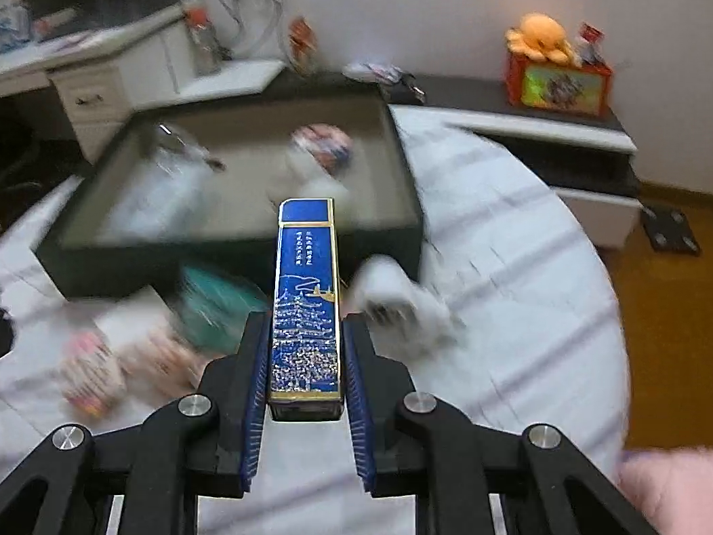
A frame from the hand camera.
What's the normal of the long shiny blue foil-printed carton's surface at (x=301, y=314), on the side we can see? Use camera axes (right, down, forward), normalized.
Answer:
(0.07, -0.59, -0.80)
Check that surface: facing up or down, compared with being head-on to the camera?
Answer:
Up.
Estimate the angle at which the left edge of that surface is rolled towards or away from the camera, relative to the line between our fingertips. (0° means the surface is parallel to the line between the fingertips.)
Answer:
Away from the camera by 2°.
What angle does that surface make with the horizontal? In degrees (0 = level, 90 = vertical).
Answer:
9°.
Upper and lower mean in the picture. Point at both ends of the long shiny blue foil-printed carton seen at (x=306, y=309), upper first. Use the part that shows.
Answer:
(x=309, y=198) and (x=302, y=421)
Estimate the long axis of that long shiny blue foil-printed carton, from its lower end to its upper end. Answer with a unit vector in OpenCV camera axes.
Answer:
(-0.05, -0.81, 0.59)
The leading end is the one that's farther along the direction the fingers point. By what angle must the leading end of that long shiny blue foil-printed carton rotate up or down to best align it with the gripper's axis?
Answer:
Turn it down by 33°.
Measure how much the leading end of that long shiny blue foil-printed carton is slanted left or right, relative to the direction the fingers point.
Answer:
Right by 2°.
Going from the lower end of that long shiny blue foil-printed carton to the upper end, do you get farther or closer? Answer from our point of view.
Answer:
Farther.
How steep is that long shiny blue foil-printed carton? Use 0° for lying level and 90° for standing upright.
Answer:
7°.
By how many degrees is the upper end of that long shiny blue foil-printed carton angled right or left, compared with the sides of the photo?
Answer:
Right by 2°.
